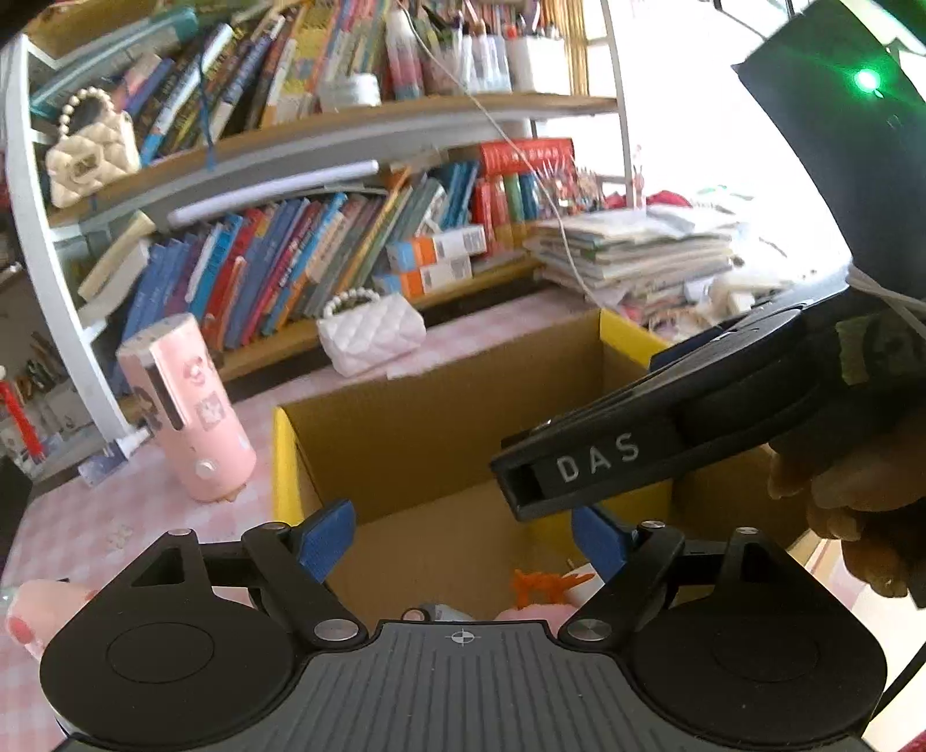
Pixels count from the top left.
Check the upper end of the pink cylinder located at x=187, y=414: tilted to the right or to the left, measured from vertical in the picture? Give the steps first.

Ends: upper x=150, y=326; lower x=233, y=497
Result: left

